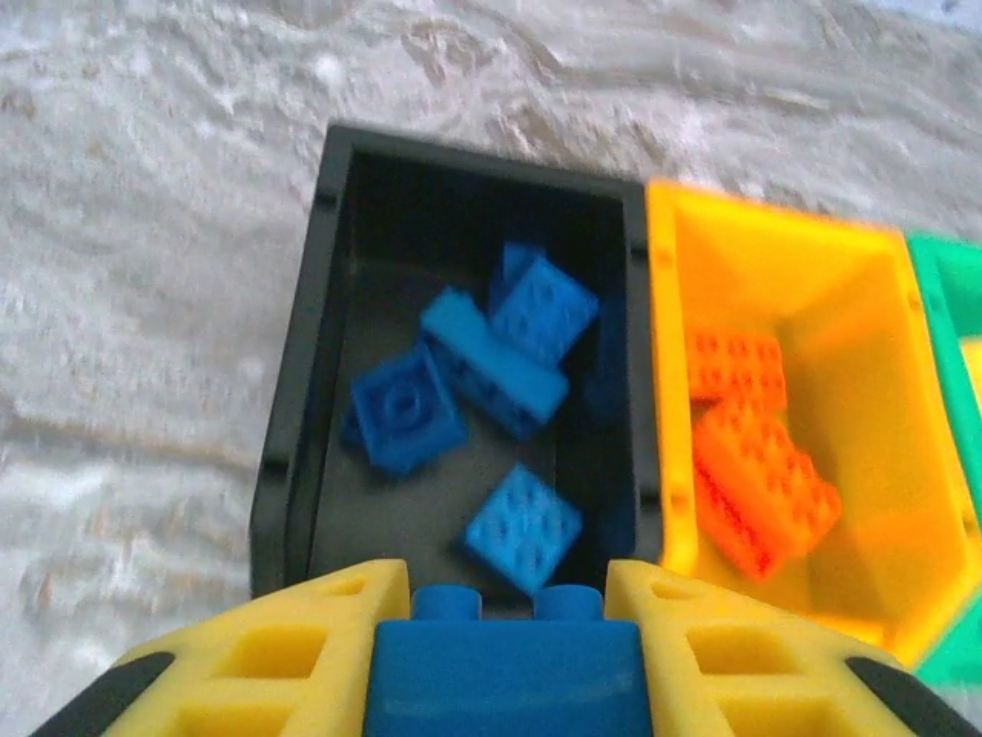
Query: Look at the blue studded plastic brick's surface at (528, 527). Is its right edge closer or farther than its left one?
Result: farther
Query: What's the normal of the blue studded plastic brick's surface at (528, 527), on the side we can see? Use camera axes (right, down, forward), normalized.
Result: [0.15, -0.36, -0.92]
